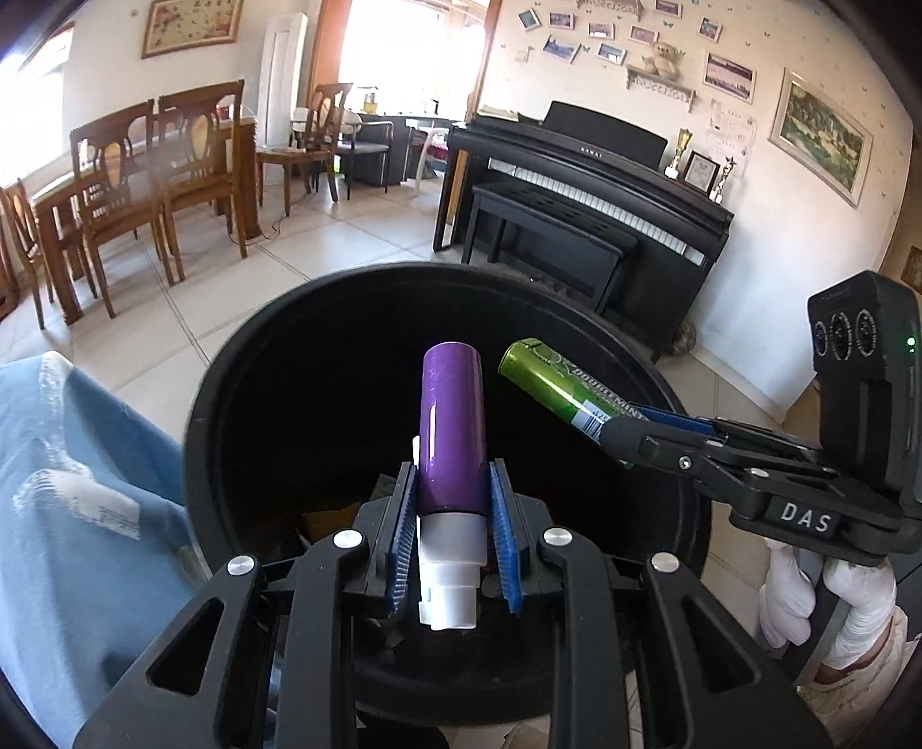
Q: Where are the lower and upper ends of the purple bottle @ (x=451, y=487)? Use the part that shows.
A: (x=450, y=629) and (x=452, y=342)
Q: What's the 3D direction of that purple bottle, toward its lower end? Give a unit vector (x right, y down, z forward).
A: x=0.01, y=0.78, z=-0.63
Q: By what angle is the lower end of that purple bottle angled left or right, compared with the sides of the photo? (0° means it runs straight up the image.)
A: 0°.
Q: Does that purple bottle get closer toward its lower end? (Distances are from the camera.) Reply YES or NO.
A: YES
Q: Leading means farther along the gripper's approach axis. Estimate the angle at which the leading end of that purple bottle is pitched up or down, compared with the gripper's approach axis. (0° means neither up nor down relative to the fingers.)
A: 37° up.
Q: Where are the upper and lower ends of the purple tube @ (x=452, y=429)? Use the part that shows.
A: (x=455, y=342) and (x=450, y=517)
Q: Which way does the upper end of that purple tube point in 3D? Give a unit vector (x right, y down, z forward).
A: x=0.01, y=-0.77, z=0.64
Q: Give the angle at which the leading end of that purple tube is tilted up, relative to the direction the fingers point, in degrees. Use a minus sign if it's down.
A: 36
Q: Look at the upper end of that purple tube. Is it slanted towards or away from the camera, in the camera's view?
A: Away.
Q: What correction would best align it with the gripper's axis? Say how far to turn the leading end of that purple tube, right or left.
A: Turn it 2° left.
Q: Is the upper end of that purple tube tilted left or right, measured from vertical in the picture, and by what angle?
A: 2° right.
